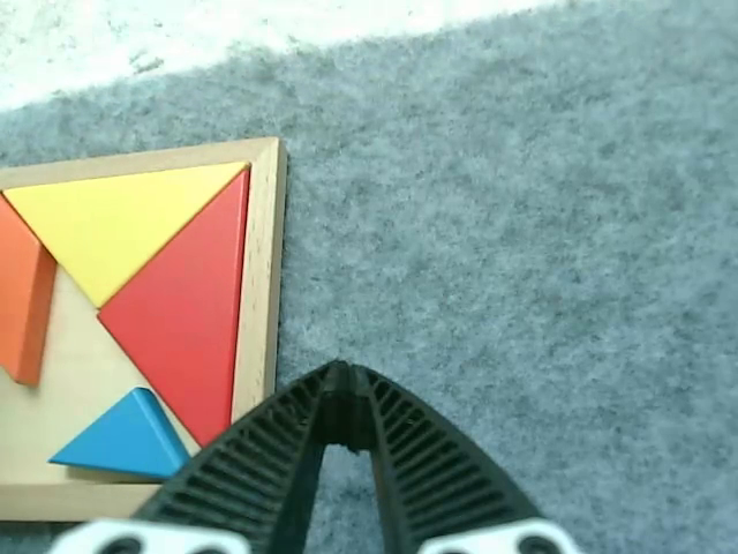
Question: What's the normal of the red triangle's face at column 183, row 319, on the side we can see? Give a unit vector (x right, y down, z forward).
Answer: (-0.20, -0.30, -0.93)

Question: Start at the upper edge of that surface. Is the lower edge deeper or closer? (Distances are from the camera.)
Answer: Closer

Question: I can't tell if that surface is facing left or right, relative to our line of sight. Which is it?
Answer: Left

